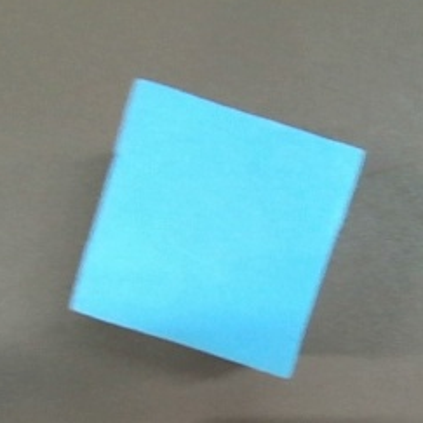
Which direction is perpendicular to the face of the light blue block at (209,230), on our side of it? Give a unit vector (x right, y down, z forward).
(-0.07, -0.09, -0.99)
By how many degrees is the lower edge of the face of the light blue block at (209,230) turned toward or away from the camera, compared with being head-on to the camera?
toward the camera by 4°
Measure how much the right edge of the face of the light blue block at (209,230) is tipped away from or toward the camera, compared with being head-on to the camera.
toward the camera by 4°
